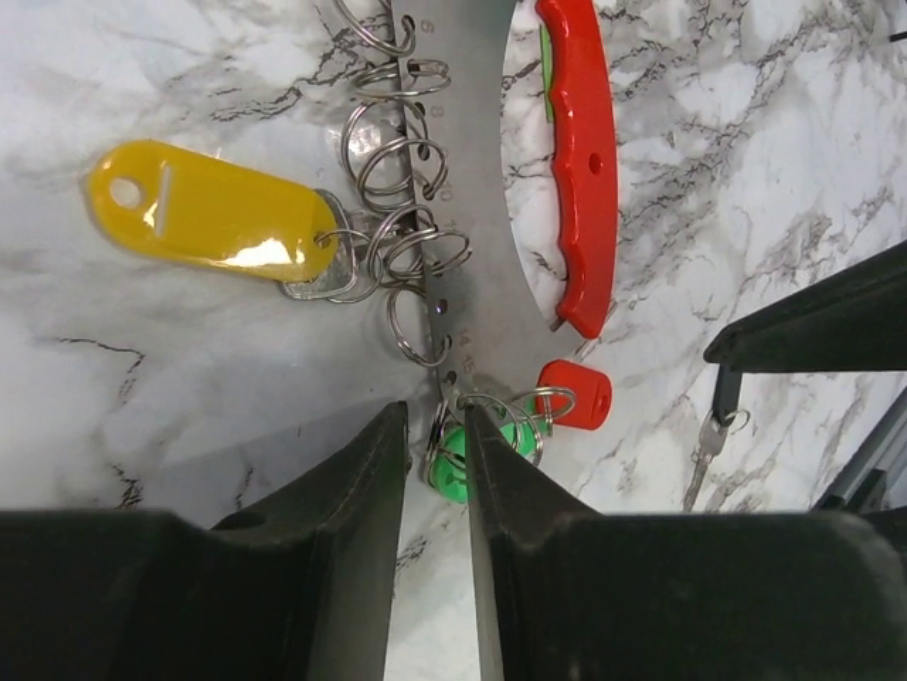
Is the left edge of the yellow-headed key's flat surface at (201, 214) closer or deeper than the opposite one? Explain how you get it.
Normal (right, down, forward): [0.58, 0.06, -0.81]
Result: closer
